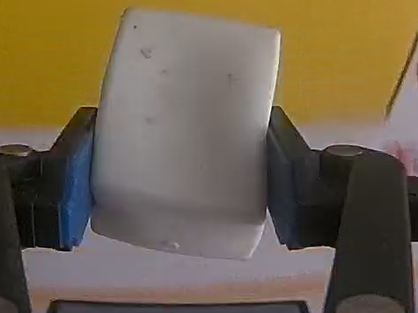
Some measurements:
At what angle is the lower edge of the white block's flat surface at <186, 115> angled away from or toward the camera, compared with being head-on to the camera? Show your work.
Normal (right, down, forward): x=0.04, y=-0.42, z=-0.91
Result: 28° toward the camera.
